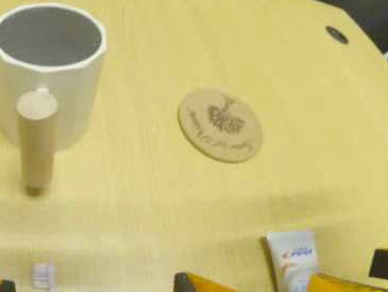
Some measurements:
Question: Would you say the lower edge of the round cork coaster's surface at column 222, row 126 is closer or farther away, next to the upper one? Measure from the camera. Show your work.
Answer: Normal (right, down, forward): x=0.38, y=-0.51, z=-0.77
Result: closer

